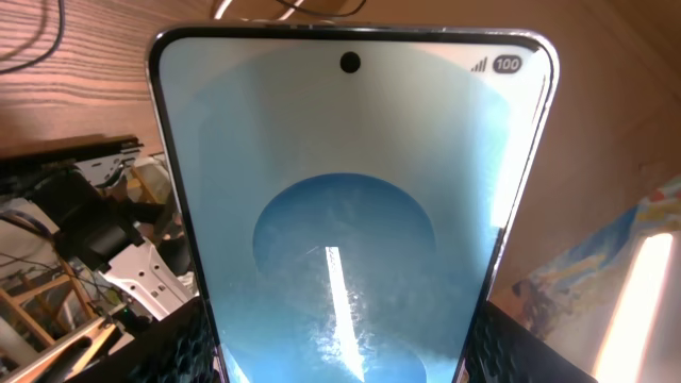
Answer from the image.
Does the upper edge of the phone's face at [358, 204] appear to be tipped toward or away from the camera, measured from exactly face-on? toward
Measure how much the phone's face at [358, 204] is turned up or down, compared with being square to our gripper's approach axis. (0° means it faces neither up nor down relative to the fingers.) 1 deg down
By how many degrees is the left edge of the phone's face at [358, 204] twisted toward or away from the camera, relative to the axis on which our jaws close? 1 deg away
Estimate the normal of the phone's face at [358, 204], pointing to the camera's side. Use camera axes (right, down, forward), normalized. x=-0.03, y=0.45, z=-0.89
